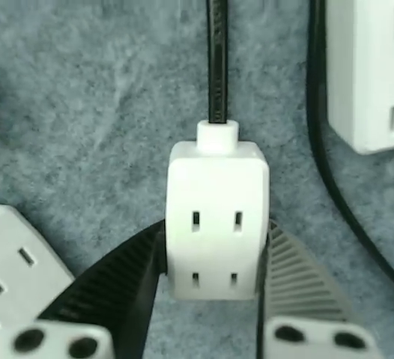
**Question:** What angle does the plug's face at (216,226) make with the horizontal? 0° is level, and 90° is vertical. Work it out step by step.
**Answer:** Normal (right, down, forward): x=-0.03, y=0.36, z=-0.93
Up: x=-0.01, y=0.48, z=-0.88
Result: 8°.

